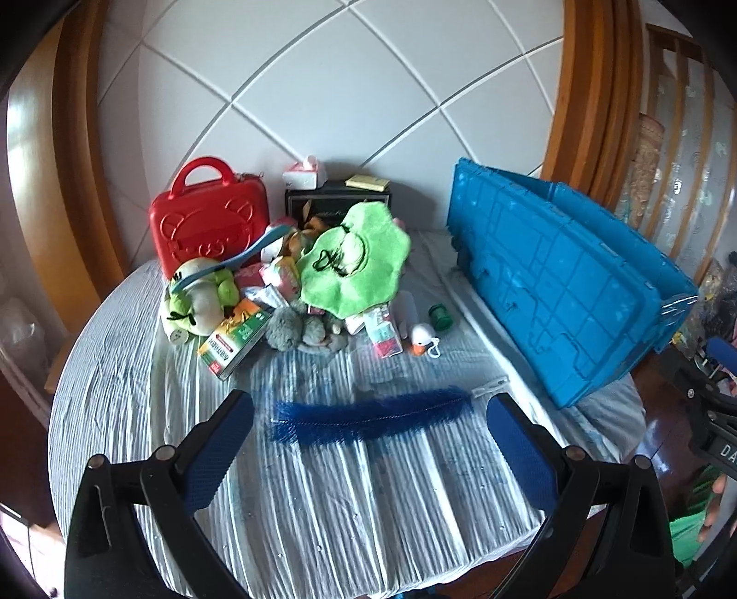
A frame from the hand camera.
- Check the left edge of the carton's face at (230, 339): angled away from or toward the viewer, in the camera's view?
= away
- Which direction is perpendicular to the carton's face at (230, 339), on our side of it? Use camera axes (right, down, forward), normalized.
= (-0.16, -0.59, -0.79)
